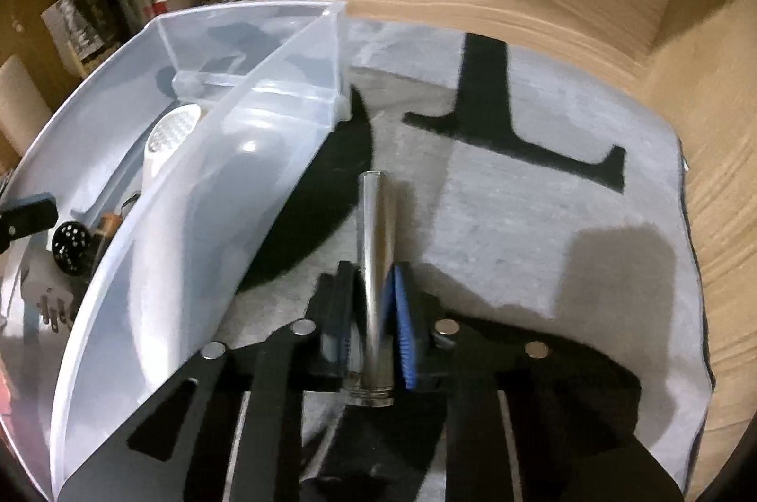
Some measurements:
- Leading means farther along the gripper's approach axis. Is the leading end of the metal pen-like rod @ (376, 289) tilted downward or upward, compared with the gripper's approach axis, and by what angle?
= Up by 45°.
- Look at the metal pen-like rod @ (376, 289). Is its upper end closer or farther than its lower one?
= Farther.
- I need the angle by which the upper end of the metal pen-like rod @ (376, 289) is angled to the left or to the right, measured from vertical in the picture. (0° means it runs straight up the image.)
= 0°.
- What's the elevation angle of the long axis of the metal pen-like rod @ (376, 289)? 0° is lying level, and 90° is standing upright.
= 1°.
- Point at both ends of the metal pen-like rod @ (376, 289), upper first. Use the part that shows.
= (375, 171) and (376, 406)
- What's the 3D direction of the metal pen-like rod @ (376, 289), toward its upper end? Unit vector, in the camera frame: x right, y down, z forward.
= (-0.01, -0.93, 0.36)
